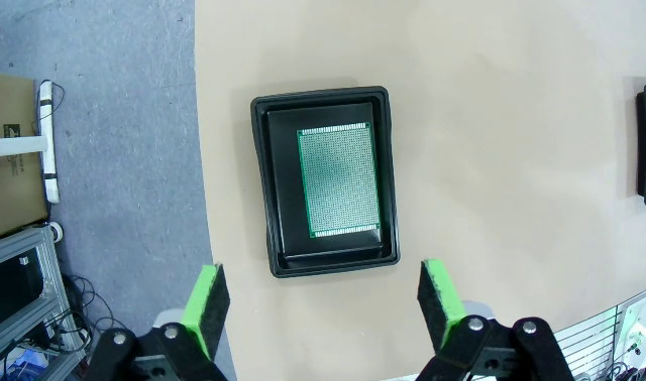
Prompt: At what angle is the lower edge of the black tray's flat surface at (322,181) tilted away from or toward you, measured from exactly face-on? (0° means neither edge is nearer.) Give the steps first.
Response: Normal (right, down, forward): (0.07, 0.18, -0.98)
Result: Away from me by 9 degrees.

